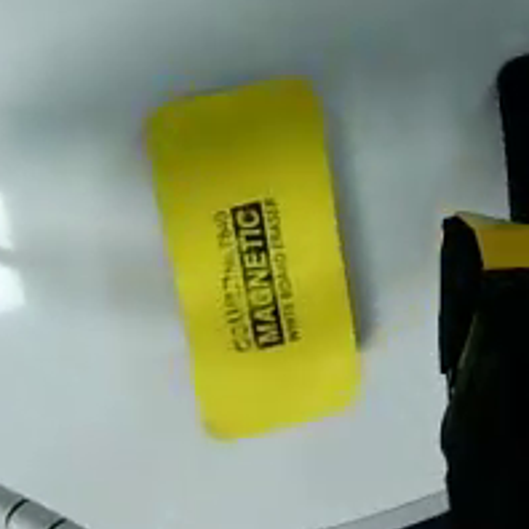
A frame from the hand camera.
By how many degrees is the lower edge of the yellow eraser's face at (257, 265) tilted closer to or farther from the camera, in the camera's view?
17 degrees farther from the camera.
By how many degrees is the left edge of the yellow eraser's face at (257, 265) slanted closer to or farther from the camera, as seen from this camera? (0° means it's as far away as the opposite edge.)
7 degrees closer to the camera.
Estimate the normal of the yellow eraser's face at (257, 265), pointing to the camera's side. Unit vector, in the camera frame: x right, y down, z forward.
[0.13, 0.29, -0.95]
